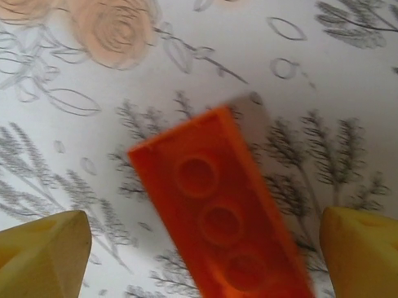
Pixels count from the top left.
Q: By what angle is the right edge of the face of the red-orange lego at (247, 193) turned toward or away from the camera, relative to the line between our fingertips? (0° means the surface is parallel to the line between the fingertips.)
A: 11° toward the camera.
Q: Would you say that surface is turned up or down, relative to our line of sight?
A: Down.
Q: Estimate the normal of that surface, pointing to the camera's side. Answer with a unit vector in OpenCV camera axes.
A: x=-0.20, y=0.26, z=-0.94
